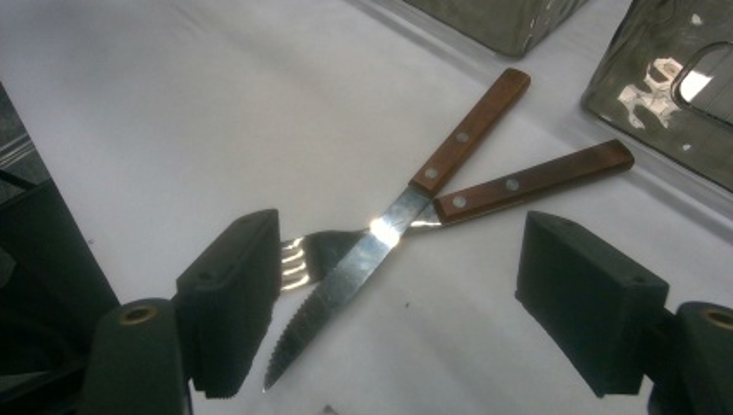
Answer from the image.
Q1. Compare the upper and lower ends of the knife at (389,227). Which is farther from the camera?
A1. the upper end

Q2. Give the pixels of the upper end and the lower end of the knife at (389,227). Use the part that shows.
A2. (521,70) and (258,383)

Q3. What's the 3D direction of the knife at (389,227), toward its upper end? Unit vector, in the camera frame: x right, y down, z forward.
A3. [0.63, -0.72, 0.29]

